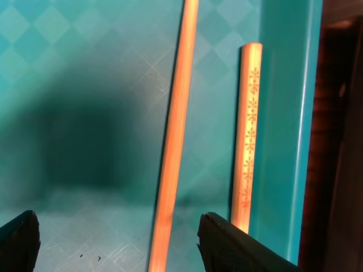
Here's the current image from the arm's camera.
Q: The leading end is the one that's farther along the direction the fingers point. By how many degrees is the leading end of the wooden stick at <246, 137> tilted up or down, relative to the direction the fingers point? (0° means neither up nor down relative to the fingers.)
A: up by 71°
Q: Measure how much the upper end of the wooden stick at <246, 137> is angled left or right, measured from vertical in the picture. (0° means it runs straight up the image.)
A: right by 4°
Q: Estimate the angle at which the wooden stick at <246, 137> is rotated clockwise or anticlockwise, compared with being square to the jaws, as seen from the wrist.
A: clockwise by 1°
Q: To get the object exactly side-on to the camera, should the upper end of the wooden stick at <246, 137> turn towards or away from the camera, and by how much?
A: turn it away from the camera by 5°
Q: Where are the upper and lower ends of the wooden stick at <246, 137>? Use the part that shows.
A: <252, 43> and <239, 231>
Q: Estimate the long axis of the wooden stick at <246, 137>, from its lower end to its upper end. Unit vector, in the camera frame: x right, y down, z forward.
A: [0.05, -1.00, -0.08]
